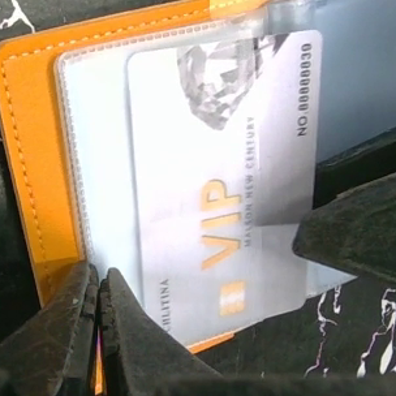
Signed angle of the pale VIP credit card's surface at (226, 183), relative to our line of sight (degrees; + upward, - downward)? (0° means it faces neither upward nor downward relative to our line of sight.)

-19

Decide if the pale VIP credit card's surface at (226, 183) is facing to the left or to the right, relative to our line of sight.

to the right

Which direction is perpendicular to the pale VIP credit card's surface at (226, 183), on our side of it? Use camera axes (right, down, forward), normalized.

[0.50, 0.29, -0.82]

